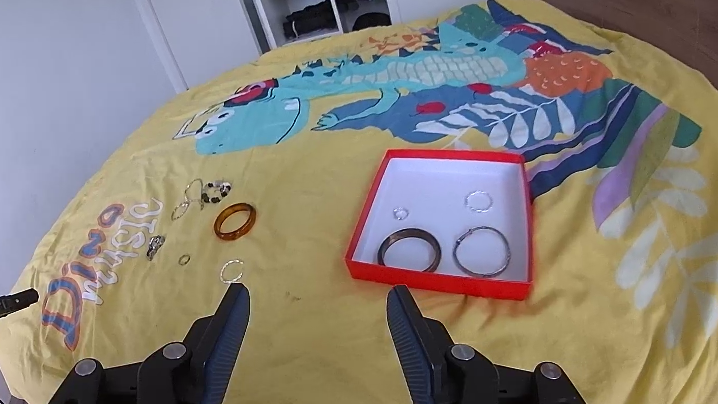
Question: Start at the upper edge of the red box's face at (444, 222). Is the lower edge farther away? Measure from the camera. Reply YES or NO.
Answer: NO

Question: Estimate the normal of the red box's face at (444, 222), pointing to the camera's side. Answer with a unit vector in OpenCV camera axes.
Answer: (-0.21, -0.70, -0.68)

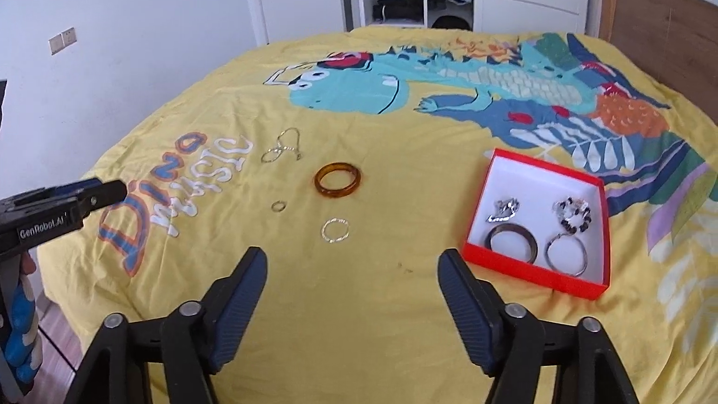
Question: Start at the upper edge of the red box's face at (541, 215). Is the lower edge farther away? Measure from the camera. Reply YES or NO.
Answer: NO

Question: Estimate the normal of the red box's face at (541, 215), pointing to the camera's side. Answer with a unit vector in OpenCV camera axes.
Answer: (-0.11, -0.68, -0.73)

